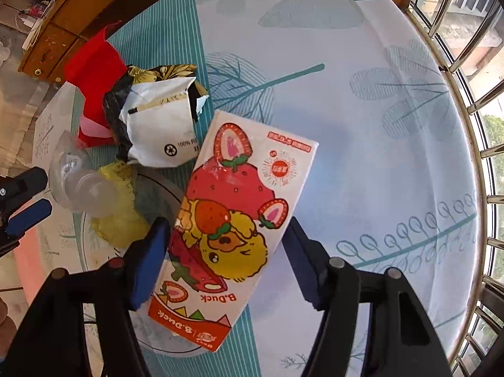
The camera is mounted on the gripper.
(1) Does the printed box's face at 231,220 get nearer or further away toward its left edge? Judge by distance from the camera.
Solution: further away
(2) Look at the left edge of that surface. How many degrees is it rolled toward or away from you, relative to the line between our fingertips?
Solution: away by 17 degrees
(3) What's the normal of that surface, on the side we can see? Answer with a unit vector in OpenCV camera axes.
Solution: [-0.16, 0.01, -0.99]
